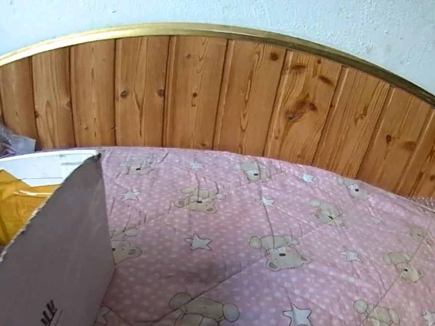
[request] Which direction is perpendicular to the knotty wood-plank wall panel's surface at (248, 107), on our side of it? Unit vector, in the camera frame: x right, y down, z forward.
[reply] x=-0.09, y=0.39, z=-0.92
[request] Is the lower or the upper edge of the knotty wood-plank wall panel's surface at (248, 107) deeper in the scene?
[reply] lower
